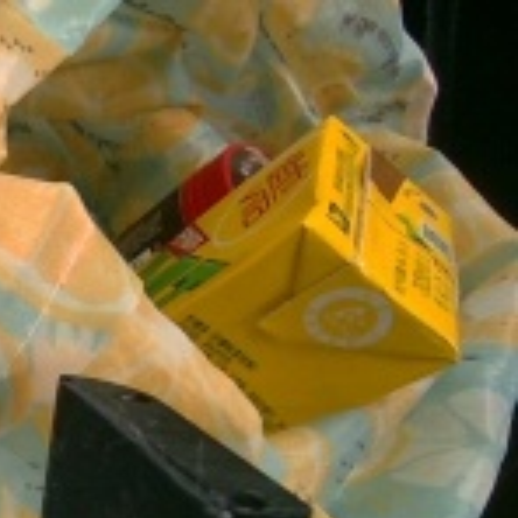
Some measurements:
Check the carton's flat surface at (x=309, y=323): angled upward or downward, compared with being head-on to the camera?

Down.

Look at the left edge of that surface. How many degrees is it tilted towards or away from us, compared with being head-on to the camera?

Away by 3 degrees.

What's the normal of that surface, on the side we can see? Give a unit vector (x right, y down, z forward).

[-0.07, 0.48, -0.87]

